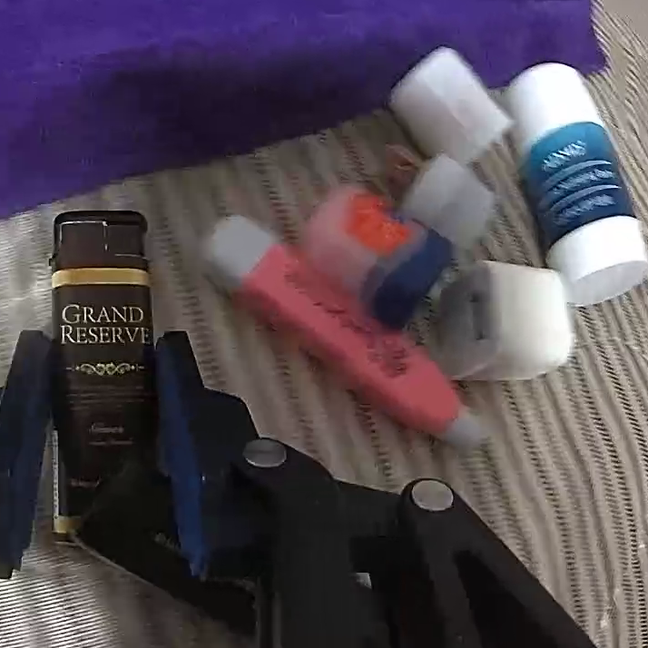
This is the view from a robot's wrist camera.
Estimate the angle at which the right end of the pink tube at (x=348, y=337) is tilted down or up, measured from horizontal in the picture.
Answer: Down by 38°
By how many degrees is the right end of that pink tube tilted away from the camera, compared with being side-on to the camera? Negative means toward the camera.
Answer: 11
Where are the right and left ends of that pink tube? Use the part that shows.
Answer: (x=480, y=443) and (x=210, y=233)
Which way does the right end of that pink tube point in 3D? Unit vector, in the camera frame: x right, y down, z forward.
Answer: (0.79, 0.60, 0.12)
